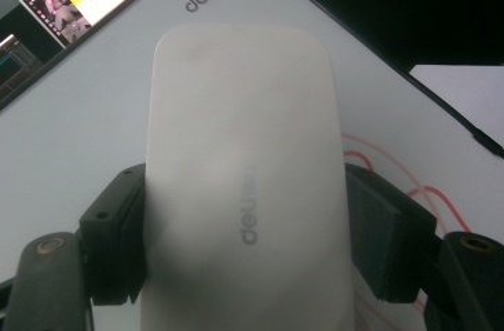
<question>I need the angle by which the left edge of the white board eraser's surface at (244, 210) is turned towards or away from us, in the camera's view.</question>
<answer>6° towards us</answer>
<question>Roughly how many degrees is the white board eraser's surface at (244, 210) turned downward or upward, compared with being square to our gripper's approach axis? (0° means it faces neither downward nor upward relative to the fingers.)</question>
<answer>30° upward</answer>
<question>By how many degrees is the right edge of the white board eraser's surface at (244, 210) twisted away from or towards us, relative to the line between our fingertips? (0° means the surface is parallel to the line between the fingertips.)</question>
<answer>1° away from us</answer>
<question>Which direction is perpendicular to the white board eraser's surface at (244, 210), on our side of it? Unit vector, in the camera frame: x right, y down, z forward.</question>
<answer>(0.14, -0.22, -0.97)</answer>
